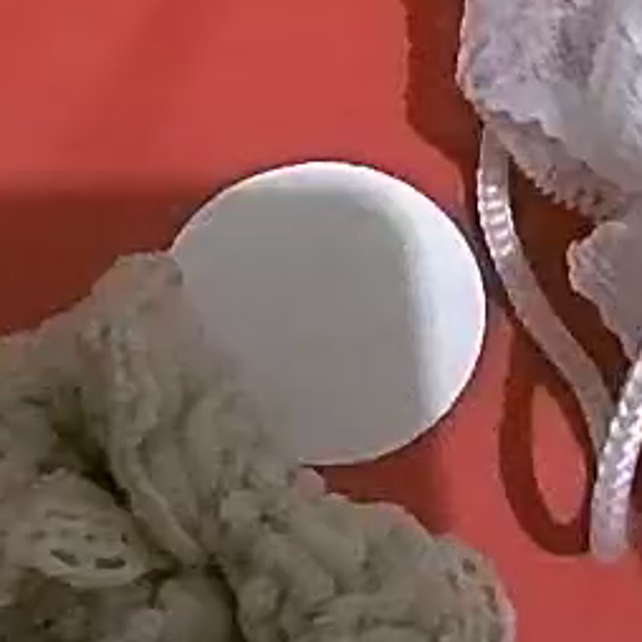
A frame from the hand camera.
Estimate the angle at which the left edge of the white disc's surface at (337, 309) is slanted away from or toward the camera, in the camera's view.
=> 2° away from the camera
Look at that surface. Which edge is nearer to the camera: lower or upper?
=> The lower edge
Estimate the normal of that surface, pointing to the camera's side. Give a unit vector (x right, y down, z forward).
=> [-0.05, -0.41, -0.91]
